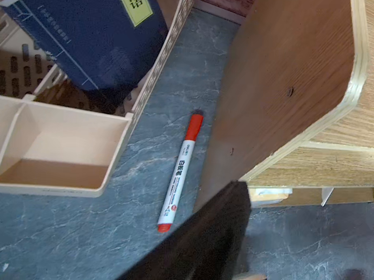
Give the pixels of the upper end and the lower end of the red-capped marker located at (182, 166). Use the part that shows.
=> (199, 110) and (161, 232)
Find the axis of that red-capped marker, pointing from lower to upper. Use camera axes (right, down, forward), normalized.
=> x=0.19, y=-0.94, z=0.29
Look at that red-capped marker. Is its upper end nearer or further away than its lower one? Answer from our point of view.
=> further away
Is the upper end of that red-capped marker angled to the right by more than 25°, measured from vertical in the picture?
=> nope
